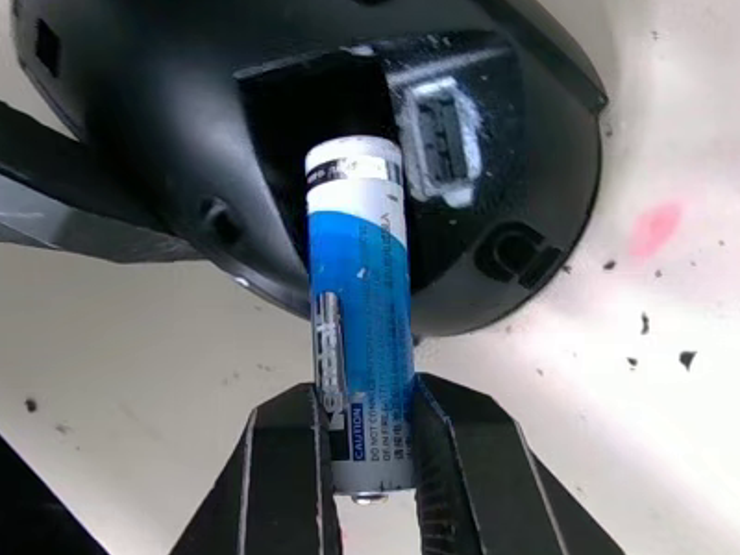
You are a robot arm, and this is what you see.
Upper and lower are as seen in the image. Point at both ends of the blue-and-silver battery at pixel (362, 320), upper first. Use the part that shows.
(351, 137) and (372, 500)
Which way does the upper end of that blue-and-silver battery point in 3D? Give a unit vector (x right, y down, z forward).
(-0.06, -0.94, 0.33)
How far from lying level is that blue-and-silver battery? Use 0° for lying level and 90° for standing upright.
24 deg.
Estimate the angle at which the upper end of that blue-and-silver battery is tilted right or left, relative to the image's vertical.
Left by 3 deg.
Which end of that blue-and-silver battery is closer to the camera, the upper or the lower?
The lower end.
